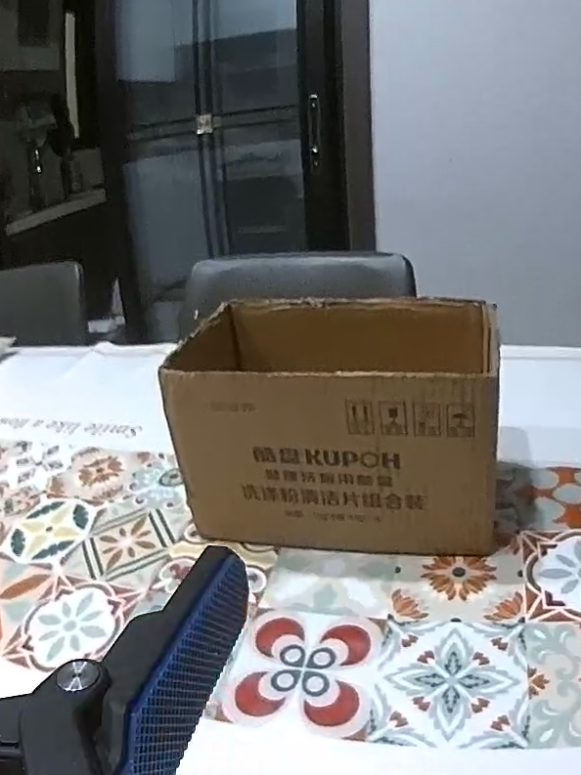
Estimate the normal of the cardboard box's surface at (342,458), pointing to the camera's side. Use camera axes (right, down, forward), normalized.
x=-0.28, y=0.47, z=-0.84
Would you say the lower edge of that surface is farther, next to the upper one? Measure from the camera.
Yes
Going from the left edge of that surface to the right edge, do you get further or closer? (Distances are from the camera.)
Closer
